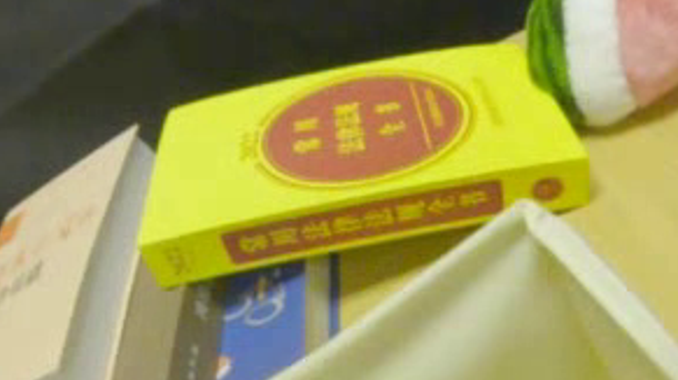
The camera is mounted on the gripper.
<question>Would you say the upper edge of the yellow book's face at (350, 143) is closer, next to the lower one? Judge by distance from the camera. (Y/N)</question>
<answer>N</answer>
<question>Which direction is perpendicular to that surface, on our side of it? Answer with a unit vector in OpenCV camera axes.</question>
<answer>(-0.20, -0.75, -0.63)</answer>
